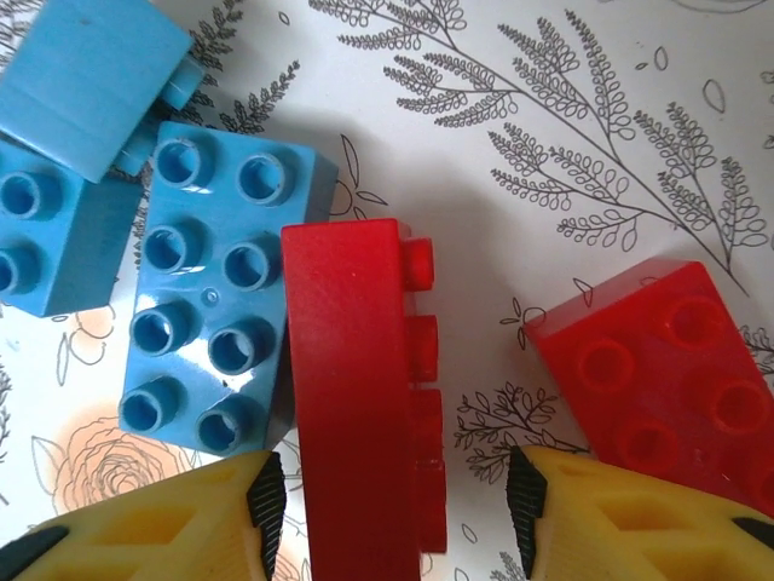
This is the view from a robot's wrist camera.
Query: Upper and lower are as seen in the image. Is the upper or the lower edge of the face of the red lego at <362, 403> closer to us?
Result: The upper edge.
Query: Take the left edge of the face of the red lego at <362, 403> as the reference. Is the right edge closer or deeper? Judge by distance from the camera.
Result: Closer.
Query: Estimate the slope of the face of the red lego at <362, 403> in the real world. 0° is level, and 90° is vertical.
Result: 1°.
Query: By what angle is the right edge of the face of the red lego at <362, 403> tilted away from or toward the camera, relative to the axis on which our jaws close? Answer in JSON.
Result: {"direction": "toward", "degrees": 8}
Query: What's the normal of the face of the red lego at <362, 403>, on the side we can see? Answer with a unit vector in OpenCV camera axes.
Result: [-0.14, 0.11, -0.99]
